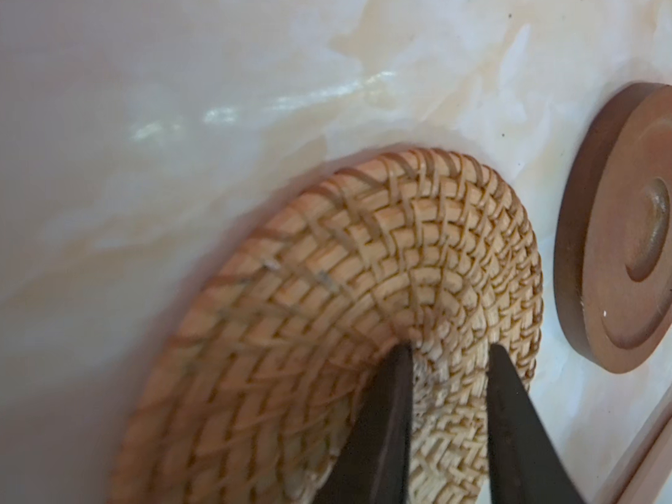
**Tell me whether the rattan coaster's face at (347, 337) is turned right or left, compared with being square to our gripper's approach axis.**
right

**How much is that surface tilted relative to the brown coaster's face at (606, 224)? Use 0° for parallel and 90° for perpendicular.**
4 deg

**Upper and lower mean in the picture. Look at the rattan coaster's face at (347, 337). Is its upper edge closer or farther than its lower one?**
closer

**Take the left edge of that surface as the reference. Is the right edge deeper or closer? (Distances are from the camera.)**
deeper

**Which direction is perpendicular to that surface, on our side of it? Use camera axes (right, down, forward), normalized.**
[0.41, 0.30, -0.86]

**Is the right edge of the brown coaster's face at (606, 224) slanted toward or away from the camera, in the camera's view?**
away from the camera

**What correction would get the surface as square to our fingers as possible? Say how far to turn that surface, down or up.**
turn it down by 16 deg

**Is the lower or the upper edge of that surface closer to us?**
the upper edge

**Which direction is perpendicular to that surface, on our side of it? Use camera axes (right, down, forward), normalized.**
[0.45, 0.35, -0.82]

